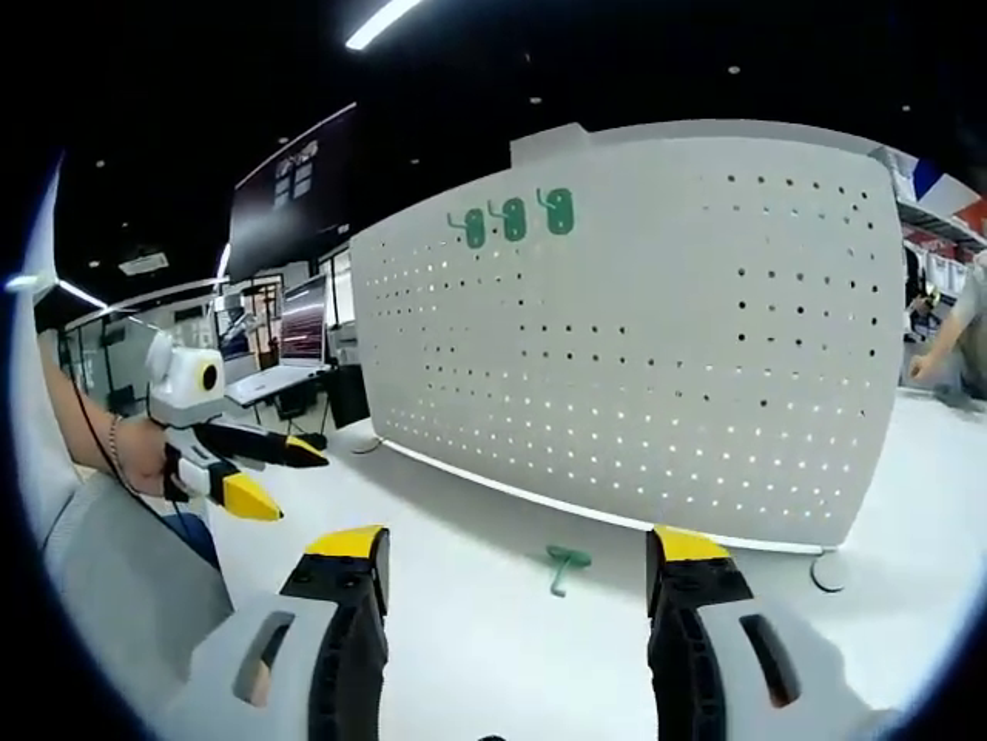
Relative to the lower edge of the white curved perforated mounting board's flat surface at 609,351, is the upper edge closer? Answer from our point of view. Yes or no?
Yes
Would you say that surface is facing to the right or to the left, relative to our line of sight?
To the left
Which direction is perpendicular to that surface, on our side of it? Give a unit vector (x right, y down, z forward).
[-0.61, 0.23, -0.76]
